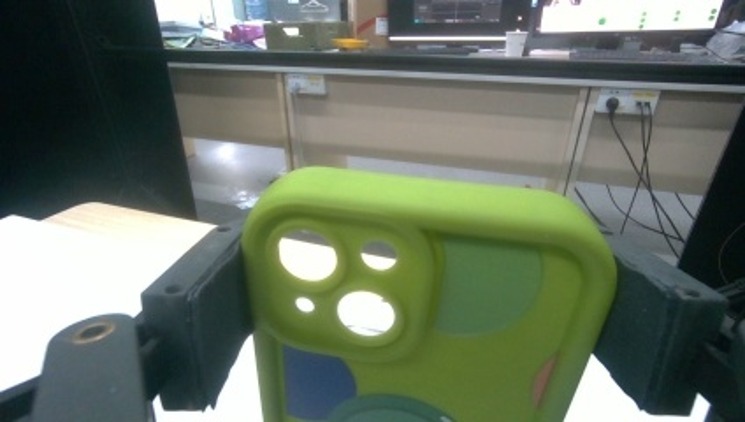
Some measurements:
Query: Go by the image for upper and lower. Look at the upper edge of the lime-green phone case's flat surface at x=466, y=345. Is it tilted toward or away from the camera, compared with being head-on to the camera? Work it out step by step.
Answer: Normal (right, down, forward): x=-0.12, y=0.32, z=-0.94
Result: toward
